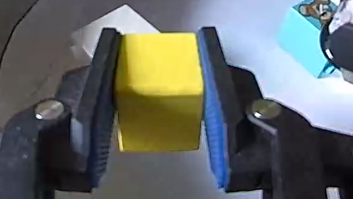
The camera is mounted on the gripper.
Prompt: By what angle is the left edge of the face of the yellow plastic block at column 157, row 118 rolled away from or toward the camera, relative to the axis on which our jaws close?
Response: away by 2 degrees

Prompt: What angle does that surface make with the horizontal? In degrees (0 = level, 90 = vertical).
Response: 81 degrees

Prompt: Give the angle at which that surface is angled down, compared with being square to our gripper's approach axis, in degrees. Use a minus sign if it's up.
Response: 8

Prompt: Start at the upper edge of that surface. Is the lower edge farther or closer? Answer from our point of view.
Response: farther

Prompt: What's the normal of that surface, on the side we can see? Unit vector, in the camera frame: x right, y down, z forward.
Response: (0.02, 0.74, -0.68)

